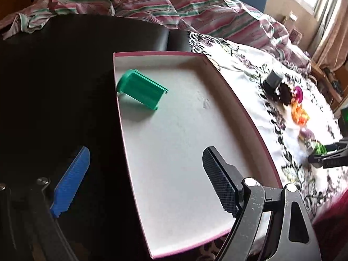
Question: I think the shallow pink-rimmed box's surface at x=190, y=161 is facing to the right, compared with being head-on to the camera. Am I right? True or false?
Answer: true

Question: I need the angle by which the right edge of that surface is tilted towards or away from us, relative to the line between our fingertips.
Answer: 6 degrees away

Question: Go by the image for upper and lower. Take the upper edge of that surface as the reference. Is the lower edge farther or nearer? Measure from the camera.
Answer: nearer

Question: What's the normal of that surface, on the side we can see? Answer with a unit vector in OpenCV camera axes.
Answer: x=0.25, y=-0.51, z=-0.82

